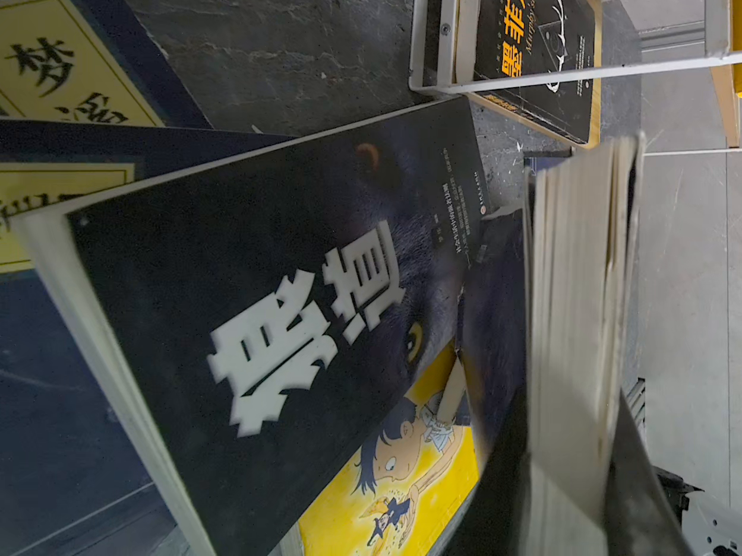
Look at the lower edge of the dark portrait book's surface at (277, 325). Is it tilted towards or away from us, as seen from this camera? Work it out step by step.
Normal (right, down, forward): [0.74, 0.09, -0.66]
Result: away from us

